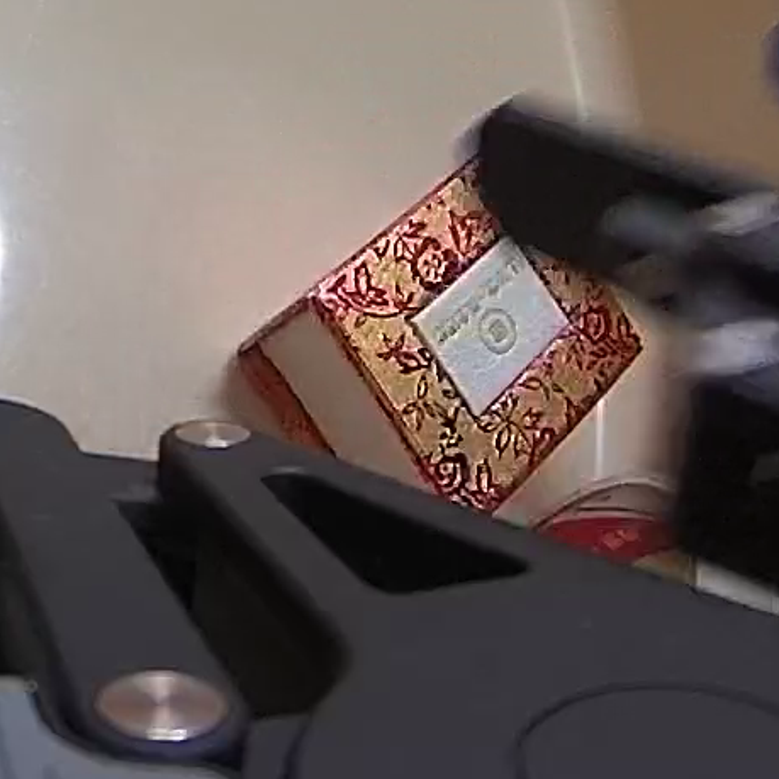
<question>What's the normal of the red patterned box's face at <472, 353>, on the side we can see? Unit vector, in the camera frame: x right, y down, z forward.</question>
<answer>[0.49, -0.21, -0.84]</answer>
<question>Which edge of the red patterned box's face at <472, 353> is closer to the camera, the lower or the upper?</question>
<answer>lower</answer>
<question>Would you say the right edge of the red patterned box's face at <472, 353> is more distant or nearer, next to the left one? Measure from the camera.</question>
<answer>more distant</answer>
